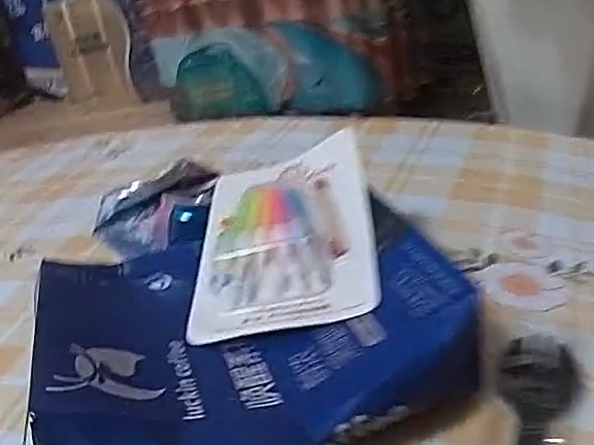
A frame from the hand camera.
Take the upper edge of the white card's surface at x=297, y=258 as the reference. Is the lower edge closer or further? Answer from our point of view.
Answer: Closer.
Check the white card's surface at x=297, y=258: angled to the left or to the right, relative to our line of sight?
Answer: To the left.
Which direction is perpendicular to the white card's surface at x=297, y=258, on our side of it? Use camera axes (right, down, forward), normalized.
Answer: x=-0.29, y=-0.71, z=-0.65
